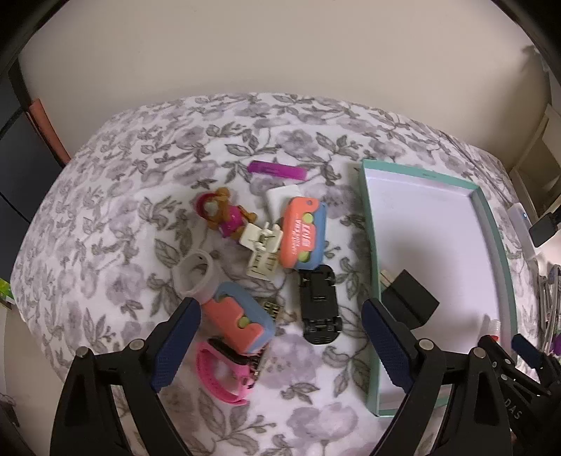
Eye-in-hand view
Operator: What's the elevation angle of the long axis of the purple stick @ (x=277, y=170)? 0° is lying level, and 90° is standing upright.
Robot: 1 deg
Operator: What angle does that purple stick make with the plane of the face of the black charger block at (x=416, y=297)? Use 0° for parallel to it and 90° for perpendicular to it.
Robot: 7 deg
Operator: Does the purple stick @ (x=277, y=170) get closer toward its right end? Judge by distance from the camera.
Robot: yes
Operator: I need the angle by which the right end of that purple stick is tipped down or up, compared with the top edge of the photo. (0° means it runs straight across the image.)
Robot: 10 deg down
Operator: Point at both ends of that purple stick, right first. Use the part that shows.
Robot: (x=307, y=176) and (x=247, y=165)
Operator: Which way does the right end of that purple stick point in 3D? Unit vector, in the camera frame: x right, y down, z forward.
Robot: (0.96, 0.22, -0.16)
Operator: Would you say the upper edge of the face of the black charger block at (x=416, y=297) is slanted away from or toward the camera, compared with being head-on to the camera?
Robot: away from the camera
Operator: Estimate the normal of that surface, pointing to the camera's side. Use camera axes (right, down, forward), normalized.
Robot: (-0.13, -0.59, -0.80)
